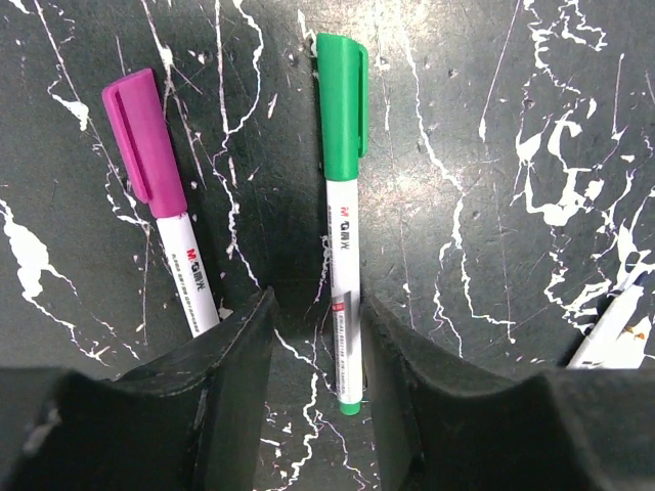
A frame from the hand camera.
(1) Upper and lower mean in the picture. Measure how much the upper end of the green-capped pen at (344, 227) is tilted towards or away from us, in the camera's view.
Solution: 27 degrees towards
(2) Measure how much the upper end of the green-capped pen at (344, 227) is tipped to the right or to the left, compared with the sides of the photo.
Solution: 2 degrees left
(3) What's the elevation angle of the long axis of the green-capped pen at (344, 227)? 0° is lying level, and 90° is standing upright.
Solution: 0 degrees
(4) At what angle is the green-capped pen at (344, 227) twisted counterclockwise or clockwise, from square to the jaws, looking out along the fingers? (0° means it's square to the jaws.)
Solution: 3 degrees CCW
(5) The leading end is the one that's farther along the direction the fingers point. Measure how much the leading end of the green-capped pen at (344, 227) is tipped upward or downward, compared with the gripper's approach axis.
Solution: 65 degrees up
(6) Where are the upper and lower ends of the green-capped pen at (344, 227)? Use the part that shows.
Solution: (338, 32) and (349, 414)
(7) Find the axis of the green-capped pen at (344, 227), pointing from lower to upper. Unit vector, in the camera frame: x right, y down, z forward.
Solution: [-0.04, -0.91, -0.41]
